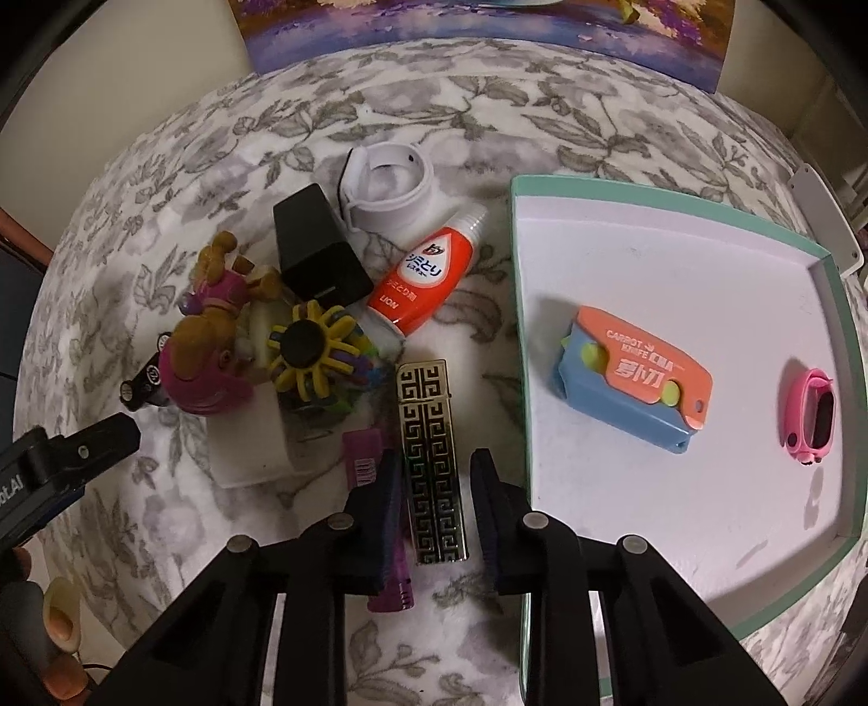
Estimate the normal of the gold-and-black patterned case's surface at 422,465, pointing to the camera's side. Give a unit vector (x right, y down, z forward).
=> [-0.07, -0.28, -0.96]
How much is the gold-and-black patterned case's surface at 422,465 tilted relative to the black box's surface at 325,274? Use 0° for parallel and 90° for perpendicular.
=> 81 deg
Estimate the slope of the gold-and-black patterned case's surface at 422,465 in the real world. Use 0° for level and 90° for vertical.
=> 3 deg
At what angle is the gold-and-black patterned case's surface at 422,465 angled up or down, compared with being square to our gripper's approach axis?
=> Up by 27 deg
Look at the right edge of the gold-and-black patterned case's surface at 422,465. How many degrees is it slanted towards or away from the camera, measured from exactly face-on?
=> Towards by 6 deg
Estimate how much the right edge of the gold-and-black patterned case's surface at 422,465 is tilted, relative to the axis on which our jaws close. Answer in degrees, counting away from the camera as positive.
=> -4
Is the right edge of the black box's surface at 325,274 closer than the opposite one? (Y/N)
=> N
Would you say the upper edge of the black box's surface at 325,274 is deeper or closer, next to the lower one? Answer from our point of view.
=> Closer
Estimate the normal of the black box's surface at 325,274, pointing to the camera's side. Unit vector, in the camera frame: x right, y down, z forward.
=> [0.41, 0.81, -0.42]
